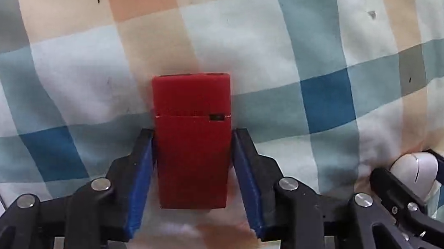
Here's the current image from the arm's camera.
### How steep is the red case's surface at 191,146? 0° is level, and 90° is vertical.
3 degrees.

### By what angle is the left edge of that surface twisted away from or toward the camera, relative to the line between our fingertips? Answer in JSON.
{"direction": "away", "degrees": 1}

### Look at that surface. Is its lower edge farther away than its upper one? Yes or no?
Yes.

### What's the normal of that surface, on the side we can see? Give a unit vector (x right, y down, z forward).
(0.11, 0.30, -0.95)

